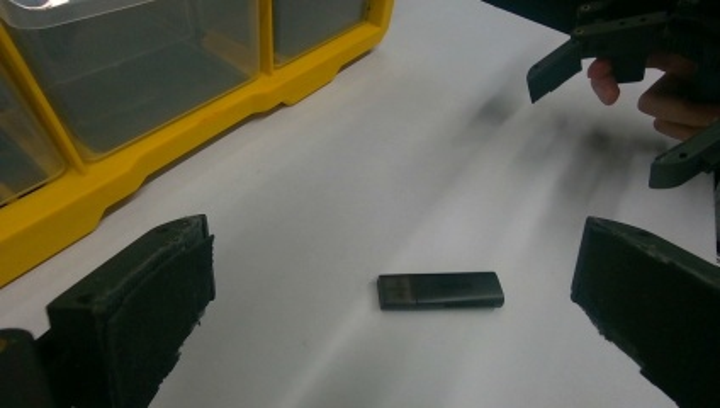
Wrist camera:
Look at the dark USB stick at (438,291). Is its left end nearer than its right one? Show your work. Ends: left (378,293); right (502,289)
Axis, right to left (right, down, forward): (-0.99, 0.00, -0.14)
Result: Yes.
